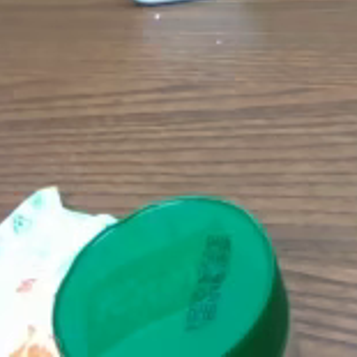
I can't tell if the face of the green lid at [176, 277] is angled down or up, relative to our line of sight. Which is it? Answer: Up.
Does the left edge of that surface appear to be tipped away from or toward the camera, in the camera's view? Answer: Away from the camera.
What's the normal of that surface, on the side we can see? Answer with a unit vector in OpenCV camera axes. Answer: x=-0.22, y=-0.73, z=-0.65
